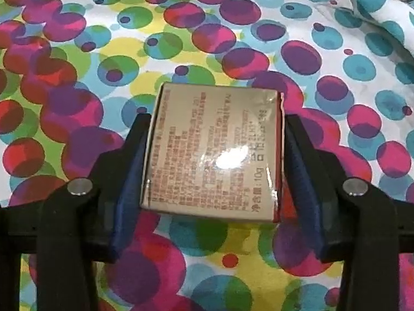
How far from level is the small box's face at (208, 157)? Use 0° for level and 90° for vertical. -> 14°
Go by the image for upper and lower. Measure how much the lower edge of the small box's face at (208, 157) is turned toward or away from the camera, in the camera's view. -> 15° toward
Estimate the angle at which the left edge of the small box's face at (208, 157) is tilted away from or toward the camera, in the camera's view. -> 3° away
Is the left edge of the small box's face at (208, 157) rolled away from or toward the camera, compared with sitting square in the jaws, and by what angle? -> 2° away
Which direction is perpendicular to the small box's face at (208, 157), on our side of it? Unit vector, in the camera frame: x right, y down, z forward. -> x=-0.06, y=-0.27, z=-0.96
